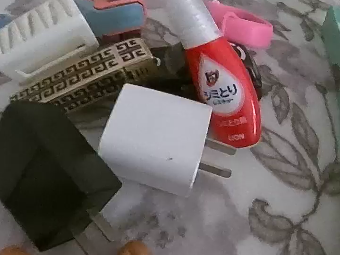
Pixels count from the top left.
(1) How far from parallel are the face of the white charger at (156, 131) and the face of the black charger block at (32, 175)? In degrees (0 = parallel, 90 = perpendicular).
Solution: 37°
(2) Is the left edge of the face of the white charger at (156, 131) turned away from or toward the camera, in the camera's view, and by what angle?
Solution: Toward by 4°
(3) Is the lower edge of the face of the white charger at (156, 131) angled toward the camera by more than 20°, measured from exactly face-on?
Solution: Yes
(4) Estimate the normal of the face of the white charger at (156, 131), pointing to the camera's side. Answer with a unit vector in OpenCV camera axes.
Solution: (0.11, -0.52, -0.85)
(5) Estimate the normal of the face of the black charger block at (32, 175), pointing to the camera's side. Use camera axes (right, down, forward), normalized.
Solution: (-0.28, -0.04, -0.96)
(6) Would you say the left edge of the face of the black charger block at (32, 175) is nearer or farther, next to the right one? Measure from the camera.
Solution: Farther
